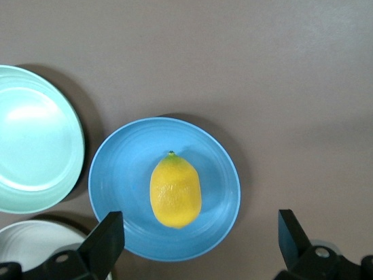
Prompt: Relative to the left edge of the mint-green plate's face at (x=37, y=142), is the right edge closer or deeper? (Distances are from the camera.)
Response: Closer

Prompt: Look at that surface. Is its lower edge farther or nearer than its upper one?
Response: Farther

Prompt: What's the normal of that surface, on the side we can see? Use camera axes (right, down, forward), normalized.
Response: x=-0.20, y=0.24, z=-0.95

